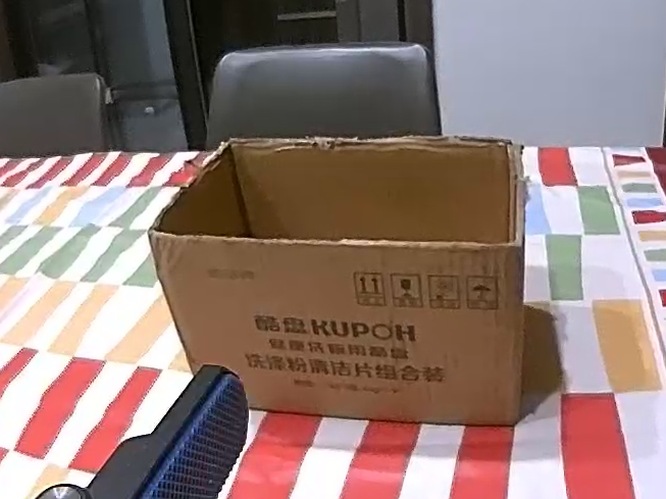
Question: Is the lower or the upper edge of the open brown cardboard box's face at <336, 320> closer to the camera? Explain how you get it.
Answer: Normal (right, down, forward): x=-0.25, y=0.56, z=-0.79
Result: Upper.

